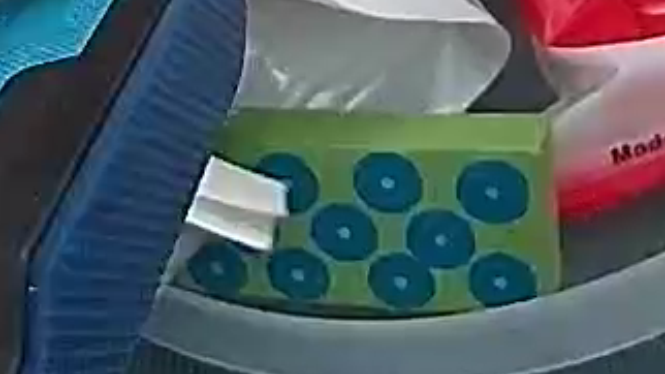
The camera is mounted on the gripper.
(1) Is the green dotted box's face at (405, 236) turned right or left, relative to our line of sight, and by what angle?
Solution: Left by 11 degrees.
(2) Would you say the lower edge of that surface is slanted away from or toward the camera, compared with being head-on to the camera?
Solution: Away.
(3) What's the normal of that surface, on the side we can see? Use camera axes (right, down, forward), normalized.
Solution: (-0.23, 0.47, -0.85)
